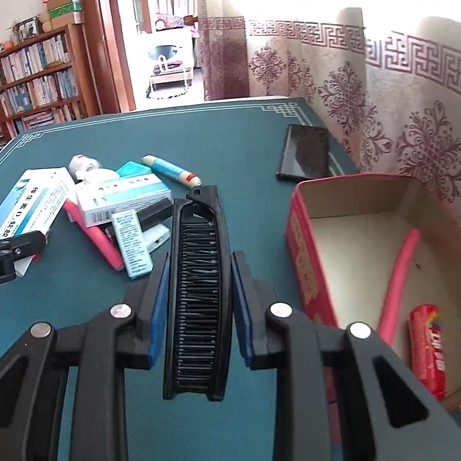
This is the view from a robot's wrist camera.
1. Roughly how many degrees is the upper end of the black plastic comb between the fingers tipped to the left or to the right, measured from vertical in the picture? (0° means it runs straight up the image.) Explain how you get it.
Ends: upper 202,185; lower 195,400
Result: To the right by 2°
